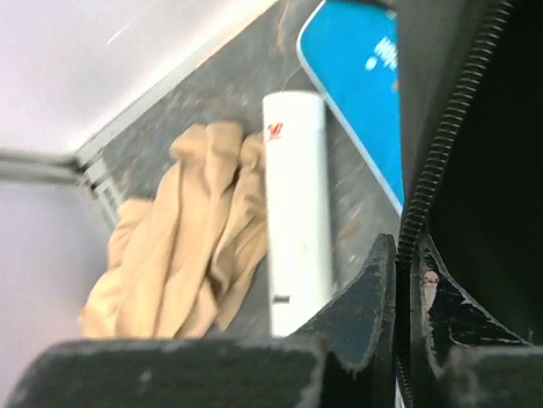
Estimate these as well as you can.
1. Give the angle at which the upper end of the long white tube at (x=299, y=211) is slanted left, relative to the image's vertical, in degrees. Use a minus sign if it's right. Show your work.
Ends: upper (x=294, y=92); lower (x=304, y=334)
Result: 2
